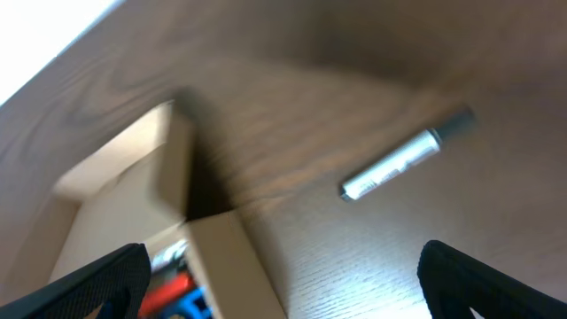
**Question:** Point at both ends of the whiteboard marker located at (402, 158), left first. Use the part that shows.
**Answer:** (341, 197) and (473, 113)

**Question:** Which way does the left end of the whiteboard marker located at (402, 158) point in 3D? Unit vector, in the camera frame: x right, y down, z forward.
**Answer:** [-0.79, 0.56, 0.22]

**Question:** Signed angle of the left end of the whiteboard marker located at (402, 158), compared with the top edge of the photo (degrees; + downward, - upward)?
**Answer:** 33

